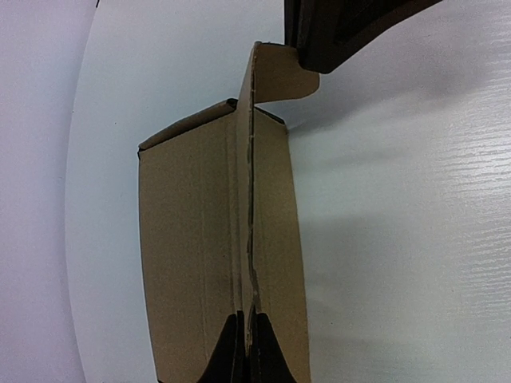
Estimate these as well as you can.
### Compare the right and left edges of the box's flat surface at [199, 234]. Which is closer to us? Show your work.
Normal (right, down, forward): [-0.55, -0.10, -0.83]
Result: the right edge

